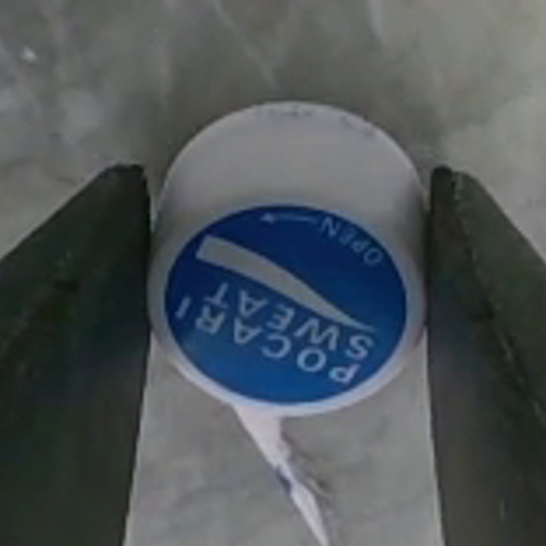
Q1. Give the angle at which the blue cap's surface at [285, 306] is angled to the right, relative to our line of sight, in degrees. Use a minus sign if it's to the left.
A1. -3

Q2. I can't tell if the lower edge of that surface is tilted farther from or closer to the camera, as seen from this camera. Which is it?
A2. farther

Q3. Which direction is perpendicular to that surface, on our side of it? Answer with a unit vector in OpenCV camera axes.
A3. (-0.05, 0.46, -0.89)

